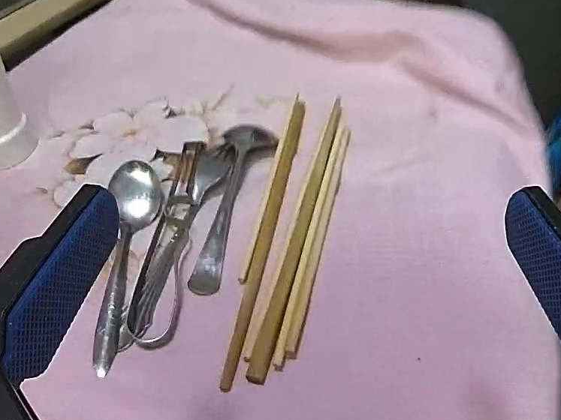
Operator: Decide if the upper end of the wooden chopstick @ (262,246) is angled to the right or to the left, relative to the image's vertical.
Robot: to the right
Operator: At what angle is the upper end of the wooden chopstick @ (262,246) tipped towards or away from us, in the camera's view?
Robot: 43 deg away from us
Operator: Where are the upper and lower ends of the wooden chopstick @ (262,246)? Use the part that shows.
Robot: (300,97) and (224,391)
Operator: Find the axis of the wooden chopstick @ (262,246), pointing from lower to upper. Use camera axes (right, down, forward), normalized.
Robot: [0.17, -0.71, 0.68]
